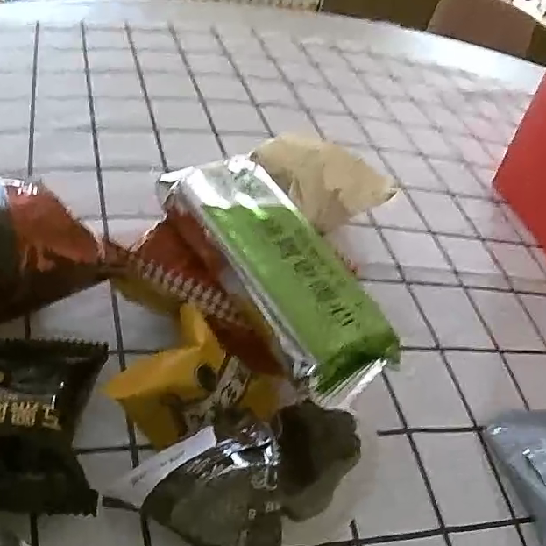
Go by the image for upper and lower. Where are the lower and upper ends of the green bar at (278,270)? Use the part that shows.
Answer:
(365,386) and (186,157)
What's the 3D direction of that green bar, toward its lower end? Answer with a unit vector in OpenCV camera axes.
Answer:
x=0.55, y=0.72, z=-0.43
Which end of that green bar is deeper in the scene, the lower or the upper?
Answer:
the upper end
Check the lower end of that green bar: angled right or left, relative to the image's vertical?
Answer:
right
